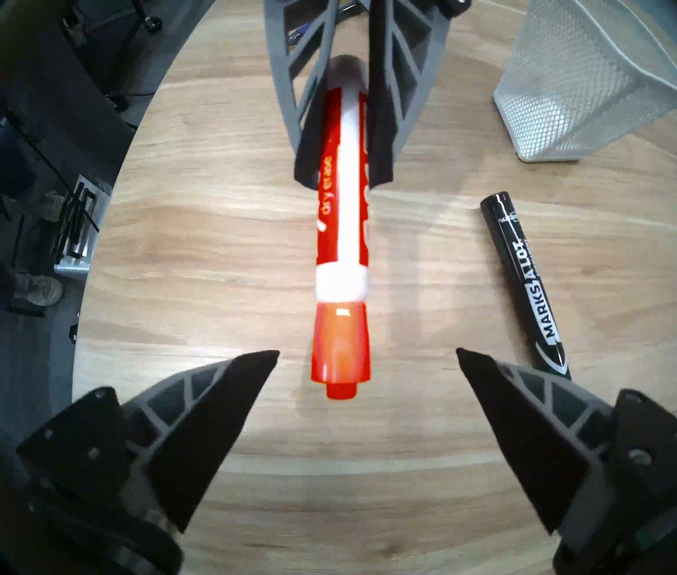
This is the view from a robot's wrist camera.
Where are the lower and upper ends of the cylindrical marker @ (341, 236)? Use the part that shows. (340, 399) and (346, 55)
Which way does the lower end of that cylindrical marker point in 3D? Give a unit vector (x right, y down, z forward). x=-0.01, y=0.99, z=-0.15
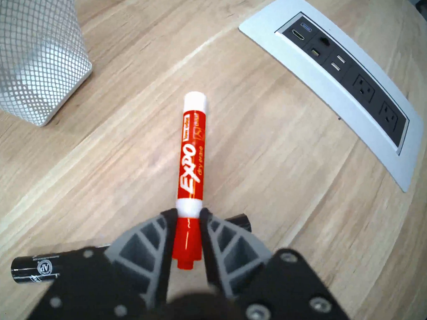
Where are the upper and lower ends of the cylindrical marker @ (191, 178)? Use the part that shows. (196, 91) and (185, 269)
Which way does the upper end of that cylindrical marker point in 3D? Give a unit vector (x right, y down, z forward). x=0.03, y=-0.96, z=0.29
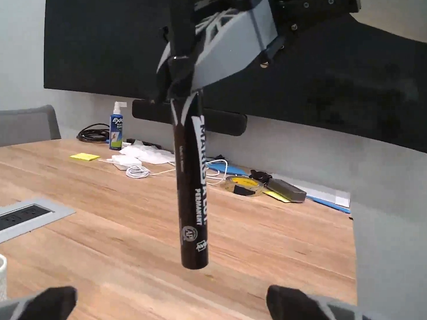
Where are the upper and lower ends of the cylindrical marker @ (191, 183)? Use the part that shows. (186, 92) and (194, 269)
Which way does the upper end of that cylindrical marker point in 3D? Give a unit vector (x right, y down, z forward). x=-0.03, y=-0.98, z=-0.20
